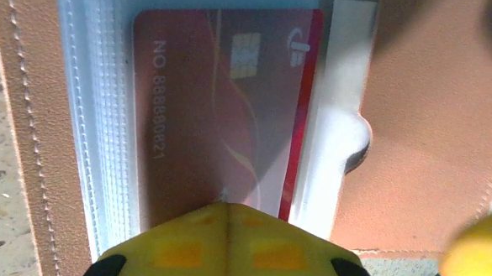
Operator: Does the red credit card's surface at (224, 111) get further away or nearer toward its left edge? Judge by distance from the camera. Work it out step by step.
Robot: Normal (right, down, forward): (0.60, 0.40, -0.69)
Result: Nearer
